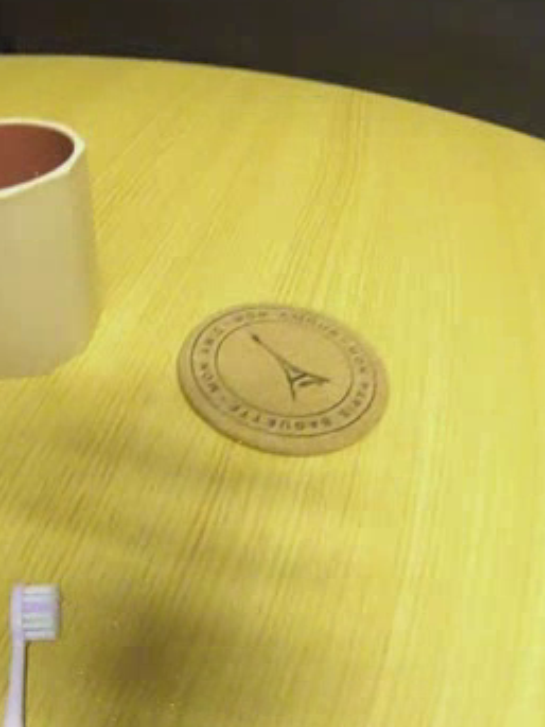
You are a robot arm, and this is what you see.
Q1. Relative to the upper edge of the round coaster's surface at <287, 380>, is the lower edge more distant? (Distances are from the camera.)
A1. No

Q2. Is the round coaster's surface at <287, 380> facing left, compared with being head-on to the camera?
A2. No

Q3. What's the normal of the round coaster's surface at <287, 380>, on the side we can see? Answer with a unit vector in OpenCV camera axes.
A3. (0.13, -0.70, -0.70)

